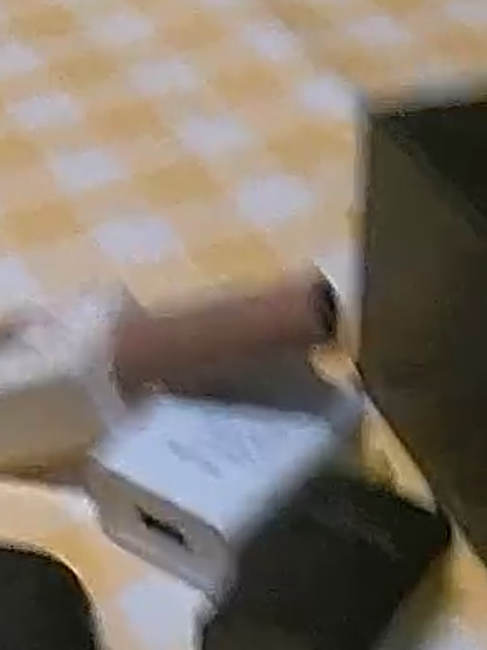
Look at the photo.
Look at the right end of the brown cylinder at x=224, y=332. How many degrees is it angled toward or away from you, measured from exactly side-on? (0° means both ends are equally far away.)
26° toward
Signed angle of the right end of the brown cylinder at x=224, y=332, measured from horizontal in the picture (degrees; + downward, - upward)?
-14
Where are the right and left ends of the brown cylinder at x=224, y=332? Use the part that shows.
x=339, y=305 and x=109, y=362
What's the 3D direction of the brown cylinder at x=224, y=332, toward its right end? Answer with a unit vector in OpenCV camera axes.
x=0.88, y=-0.22, z=-0.43
